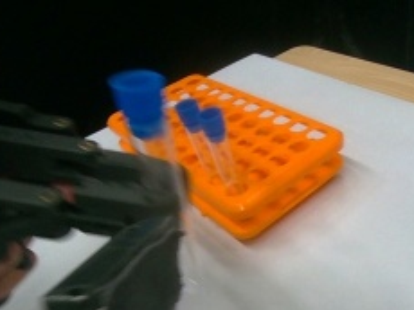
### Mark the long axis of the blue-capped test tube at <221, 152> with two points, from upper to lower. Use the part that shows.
<207, 108> and <235, 194>

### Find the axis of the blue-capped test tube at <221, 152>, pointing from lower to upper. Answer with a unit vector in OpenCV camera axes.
x=-0.26, y=-0.76, z=-0.59

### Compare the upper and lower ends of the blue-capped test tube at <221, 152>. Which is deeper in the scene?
Lower

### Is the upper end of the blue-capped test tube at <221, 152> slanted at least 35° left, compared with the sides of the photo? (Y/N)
N

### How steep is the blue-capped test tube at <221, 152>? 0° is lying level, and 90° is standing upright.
86°

